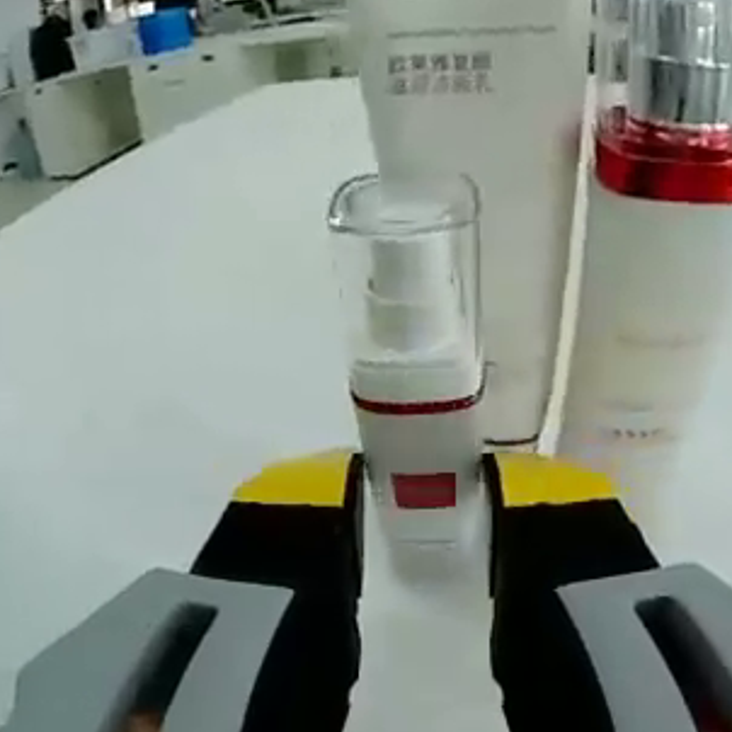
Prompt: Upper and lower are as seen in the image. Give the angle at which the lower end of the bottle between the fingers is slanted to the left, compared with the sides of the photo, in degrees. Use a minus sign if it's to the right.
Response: -5

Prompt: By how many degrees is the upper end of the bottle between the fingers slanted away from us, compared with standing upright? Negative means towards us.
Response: 9

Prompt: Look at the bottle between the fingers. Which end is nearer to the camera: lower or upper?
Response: the upper end

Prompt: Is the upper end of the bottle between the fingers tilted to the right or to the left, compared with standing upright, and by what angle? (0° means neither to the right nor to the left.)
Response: 0 degrees

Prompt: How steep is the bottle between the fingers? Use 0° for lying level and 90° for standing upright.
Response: 81 degrees

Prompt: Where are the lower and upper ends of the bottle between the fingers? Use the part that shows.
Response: x=431, y=547 and x=401, y=172

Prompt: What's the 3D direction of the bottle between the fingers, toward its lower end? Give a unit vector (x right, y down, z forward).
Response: x=0.11, y=0.84, z=0.53

